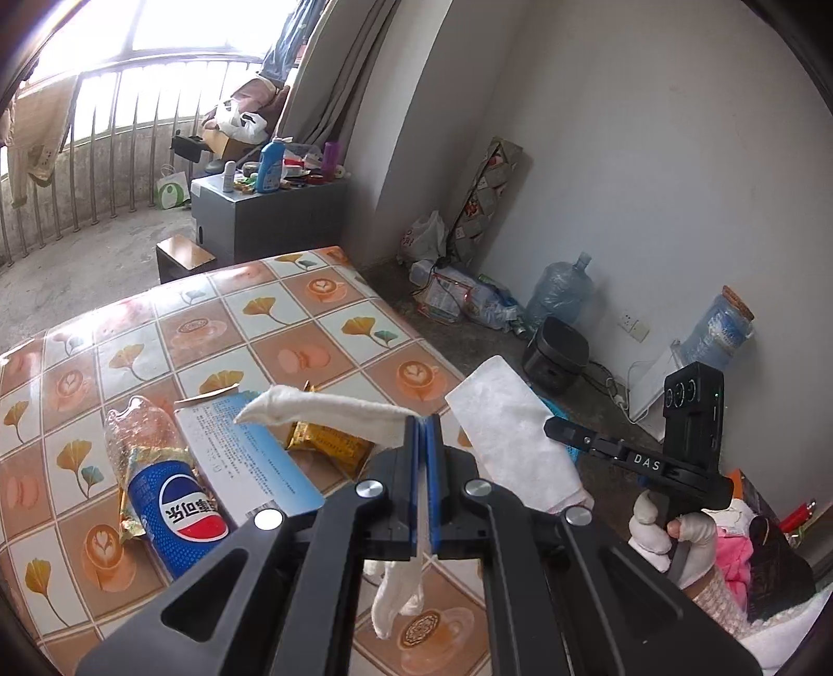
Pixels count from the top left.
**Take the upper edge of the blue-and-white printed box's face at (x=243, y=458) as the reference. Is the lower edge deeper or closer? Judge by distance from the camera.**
closer

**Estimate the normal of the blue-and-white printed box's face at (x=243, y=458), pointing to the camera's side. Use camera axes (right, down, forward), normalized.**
[0.44, -0.80, -0.41]

